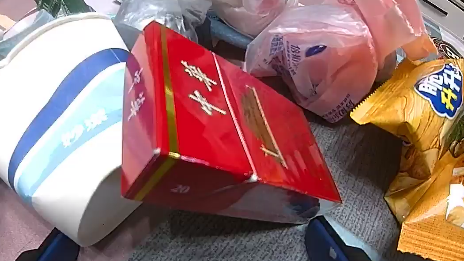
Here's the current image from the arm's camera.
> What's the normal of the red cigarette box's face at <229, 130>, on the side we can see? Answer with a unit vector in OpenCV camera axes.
[0.68, -0.54, -0.49]
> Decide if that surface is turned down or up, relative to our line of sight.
Up.
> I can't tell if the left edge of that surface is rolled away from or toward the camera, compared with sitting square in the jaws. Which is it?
Toward.
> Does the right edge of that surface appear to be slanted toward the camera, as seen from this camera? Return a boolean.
False
